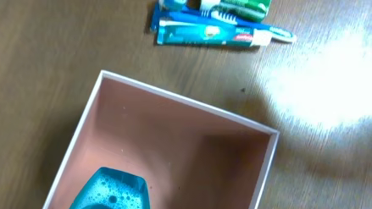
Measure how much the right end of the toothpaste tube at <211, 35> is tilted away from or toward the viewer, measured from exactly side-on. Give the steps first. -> Ends: right <270, 40>; left <157, 31>
Axis, left to right (right, down, forward): (0.99, 0.16, 0.06)
Result: 5° away from the viewer
